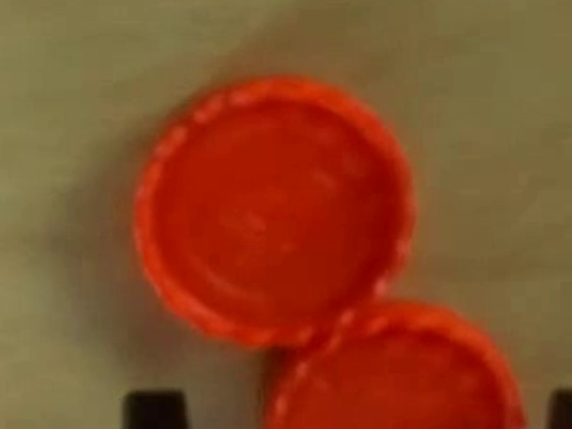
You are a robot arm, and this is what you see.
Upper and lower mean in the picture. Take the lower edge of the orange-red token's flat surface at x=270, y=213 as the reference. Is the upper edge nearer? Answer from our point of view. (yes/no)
yes
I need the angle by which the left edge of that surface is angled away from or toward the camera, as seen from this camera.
toward by 6 deg
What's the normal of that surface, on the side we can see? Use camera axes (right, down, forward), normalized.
x=0.11, y=0.28, z=-0.95
